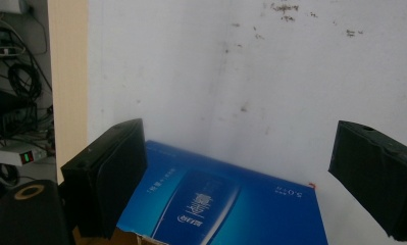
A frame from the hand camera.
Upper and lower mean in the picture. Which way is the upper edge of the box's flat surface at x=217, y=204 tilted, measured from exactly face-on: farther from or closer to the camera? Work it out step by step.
Normal (right, down, forward): [0.18, -0.94, -0.30]
Result: Farther from the camera
